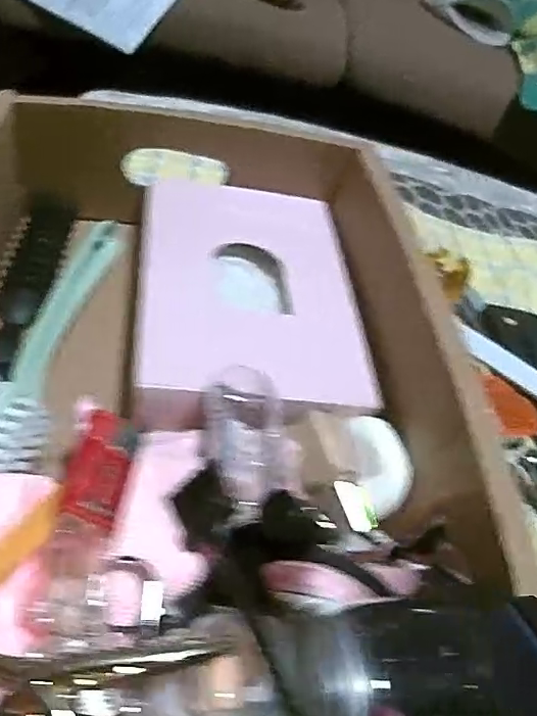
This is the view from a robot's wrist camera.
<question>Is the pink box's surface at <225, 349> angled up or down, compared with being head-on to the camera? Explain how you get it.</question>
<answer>Normal (right, down, forward): (0.25, -0.67, -0.70)
Result: Up</answer>
